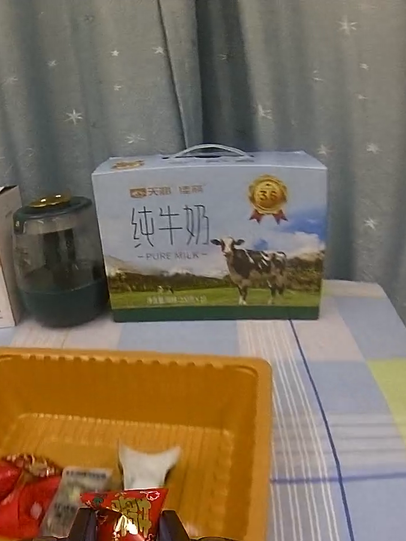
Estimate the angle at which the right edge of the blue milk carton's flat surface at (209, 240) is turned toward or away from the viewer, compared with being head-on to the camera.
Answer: away by 1 degree
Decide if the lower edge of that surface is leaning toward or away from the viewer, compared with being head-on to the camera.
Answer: away
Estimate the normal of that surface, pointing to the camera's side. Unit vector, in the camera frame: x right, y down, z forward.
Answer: x=0.00, y=0.35, z=-0.94
